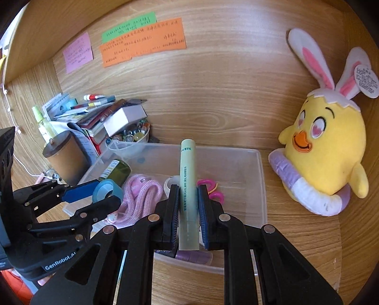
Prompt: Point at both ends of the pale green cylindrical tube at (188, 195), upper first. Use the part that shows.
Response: (187, 139) and (189, 250)

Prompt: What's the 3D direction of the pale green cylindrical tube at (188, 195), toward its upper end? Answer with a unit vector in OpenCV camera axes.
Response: x=-0.02, y=-0.80, z=0.60

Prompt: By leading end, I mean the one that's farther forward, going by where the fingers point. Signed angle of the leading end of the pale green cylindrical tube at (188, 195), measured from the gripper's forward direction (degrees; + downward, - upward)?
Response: -39

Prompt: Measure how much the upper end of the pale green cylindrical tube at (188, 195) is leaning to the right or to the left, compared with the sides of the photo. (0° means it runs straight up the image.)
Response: 1° left.

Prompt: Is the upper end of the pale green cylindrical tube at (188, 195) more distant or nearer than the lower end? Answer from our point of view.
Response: More distant.

